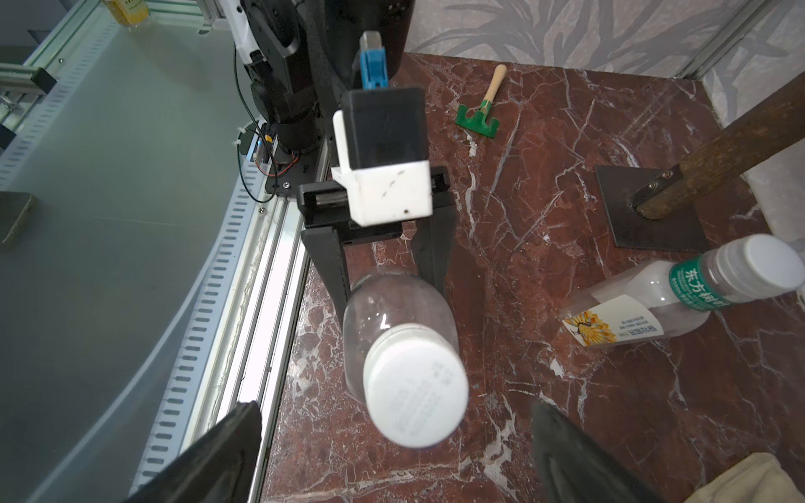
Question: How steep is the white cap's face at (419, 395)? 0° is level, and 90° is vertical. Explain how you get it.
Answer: Normal (right, down, forward): (0.11, 0.06, -0.99)
Up: (0.06, -0.40, -0.91)
Result: 28°

